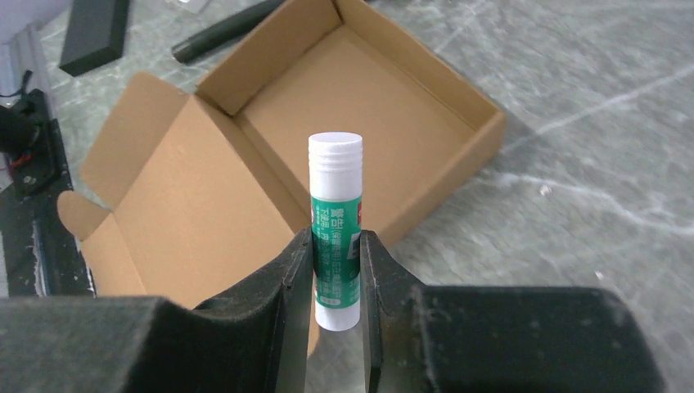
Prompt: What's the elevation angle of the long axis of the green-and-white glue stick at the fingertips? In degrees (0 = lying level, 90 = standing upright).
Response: 38 degrees

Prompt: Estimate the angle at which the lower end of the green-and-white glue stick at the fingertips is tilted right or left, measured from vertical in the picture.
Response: 2 degrees right

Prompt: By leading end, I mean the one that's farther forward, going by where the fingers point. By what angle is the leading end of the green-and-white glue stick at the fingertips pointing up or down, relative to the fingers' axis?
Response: 60 degrees up

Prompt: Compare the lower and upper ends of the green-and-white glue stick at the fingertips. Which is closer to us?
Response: upper

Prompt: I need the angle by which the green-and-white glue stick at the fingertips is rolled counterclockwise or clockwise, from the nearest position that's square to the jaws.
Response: 1 degree counterclockwise

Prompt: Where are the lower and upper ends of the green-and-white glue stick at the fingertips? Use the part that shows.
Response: [340, 331] and [333, 132]

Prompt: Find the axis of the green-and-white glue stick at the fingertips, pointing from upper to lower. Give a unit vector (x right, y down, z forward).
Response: (0.02, 0.94, 0.34)

